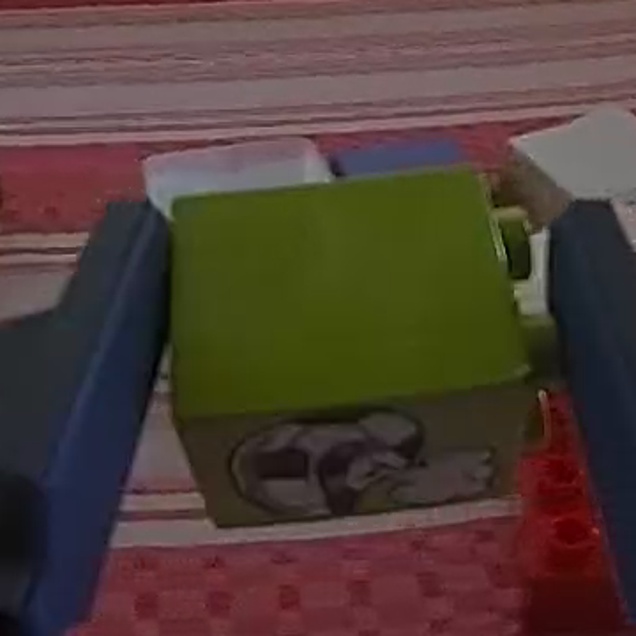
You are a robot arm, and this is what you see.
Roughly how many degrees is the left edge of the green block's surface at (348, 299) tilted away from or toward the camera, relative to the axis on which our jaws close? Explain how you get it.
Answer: Normal (right, down, forward): x=-0.04, y=-0.54, z=-0.84
Line between the fingertips: x=1.00, y=0.01, z=-0.02
Result: 2 degrees away from the camera
